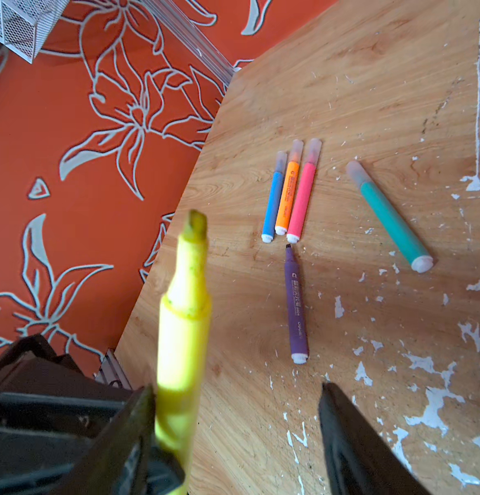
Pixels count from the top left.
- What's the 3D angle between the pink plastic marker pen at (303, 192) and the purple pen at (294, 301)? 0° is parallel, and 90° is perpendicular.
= 23 deg
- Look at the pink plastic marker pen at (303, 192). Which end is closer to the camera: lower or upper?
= lower
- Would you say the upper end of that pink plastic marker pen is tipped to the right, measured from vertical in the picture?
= yes
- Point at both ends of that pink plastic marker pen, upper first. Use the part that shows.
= (316, 138) and (291, 243)
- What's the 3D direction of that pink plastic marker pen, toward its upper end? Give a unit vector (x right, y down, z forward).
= x=0.29, y=-0.92, z=0.27
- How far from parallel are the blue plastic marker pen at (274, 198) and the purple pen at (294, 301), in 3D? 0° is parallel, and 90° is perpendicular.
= 17 deg
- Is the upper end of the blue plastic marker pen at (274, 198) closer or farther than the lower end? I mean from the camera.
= farther
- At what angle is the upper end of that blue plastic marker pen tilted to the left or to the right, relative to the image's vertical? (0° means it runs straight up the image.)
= right by 11 deg
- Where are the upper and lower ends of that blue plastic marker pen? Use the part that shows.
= (284, 151) and (265, 242)
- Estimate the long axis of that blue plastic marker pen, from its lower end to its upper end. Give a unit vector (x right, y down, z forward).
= x=0.23, y=-0.90, z=0.37
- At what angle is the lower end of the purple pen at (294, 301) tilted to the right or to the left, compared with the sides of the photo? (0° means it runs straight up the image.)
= right by 5 deg
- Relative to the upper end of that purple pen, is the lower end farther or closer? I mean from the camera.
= closer
